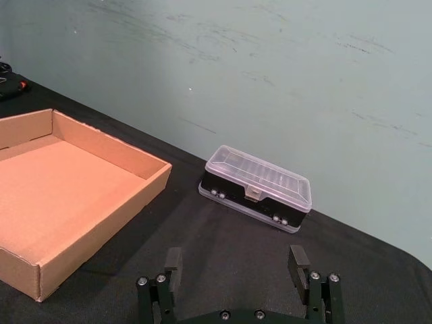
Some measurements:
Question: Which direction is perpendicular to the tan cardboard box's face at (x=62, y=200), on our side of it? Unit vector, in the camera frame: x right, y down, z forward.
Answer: [0.31, -0.84, -0.45]

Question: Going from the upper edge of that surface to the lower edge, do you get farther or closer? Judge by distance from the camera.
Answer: Closer

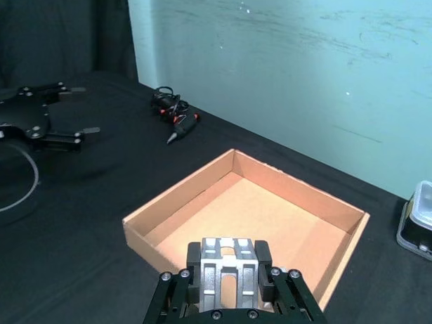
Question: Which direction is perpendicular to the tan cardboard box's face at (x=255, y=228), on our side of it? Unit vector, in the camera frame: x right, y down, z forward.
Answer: [0.08, -0.81, -0.58]

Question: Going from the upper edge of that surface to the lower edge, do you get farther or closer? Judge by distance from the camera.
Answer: Closer

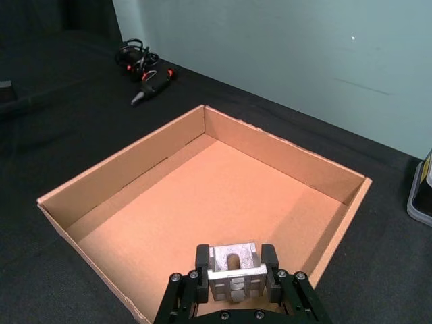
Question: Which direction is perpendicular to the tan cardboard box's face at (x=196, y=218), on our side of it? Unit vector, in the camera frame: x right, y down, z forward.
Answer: [0.02, -0.74, -0.67]

